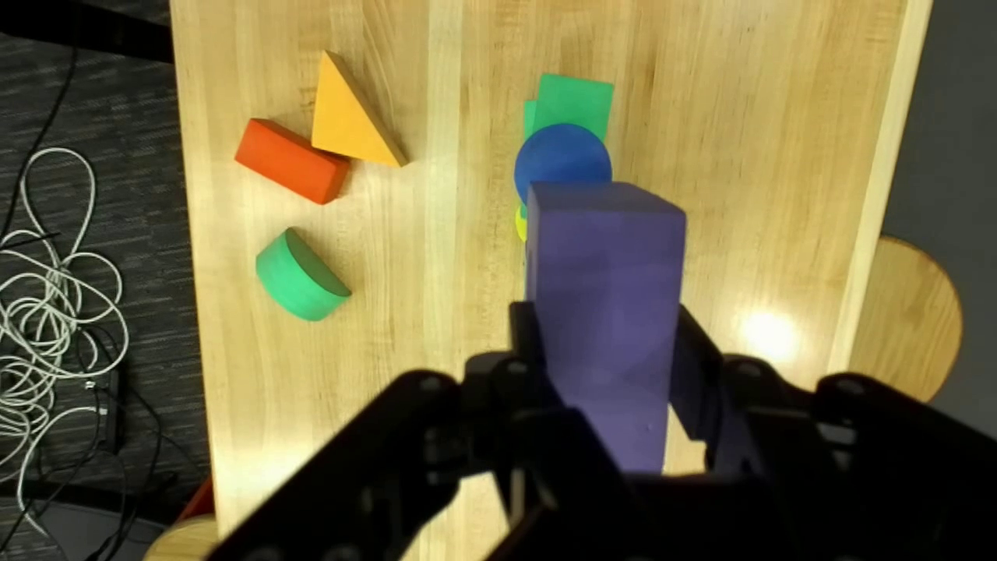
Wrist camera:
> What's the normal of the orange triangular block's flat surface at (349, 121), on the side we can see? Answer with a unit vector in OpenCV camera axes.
(0.02, 0.24, -0.97)
